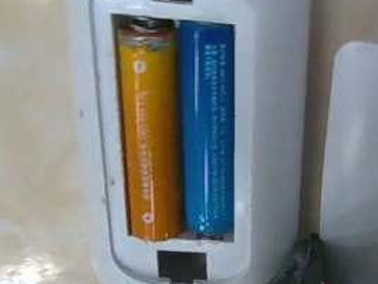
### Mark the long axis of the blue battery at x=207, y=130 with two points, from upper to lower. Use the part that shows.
x=206, y=22 and x=210, y=235

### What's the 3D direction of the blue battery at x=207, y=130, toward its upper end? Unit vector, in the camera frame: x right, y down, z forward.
(-0.02, -0.93, -0.37)

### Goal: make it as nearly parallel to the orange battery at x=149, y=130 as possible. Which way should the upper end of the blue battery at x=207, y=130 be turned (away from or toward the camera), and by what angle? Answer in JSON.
{"turn": "toward", "degrees": 1}

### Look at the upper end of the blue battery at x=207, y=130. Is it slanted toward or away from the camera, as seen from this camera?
toward

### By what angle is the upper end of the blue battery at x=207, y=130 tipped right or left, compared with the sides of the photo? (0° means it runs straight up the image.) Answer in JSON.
{"direction": "left", "degrees": 1}

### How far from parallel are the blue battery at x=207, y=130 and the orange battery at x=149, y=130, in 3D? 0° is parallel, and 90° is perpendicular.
2 degrees

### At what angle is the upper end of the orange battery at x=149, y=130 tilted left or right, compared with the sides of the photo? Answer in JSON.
{"direction": "left", "degrees": 2}

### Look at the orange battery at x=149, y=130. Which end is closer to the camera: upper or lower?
the upper end

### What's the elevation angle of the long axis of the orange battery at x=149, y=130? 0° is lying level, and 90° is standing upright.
1 degree

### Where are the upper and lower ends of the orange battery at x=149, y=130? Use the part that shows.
x=146, y=17 and x=153, y=241

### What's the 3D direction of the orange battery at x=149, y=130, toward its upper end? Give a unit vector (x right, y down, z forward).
(0.00, -0.92, -0.39)

